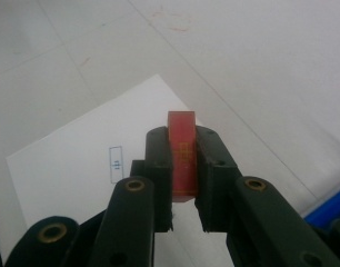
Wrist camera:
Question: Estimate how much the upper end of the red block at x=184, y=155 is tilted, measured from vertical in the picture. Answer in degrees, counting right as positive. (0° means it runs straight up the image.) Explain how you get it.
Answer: Ends: upper x=181, y=111; lower x=187, y=201
Result: -4

